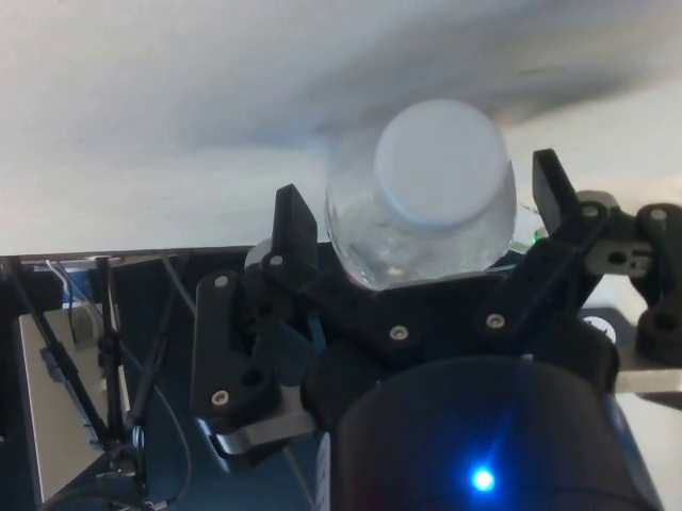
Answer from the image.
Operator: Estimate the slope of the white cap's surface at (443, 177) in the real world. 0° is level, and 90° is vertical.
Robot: 88 deg
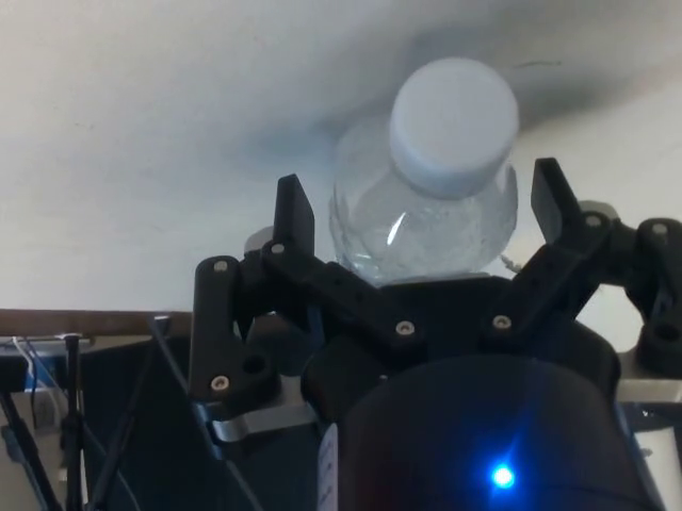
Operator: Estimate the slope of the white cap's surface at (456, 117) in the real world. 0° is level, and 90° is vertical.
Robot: 89 deg
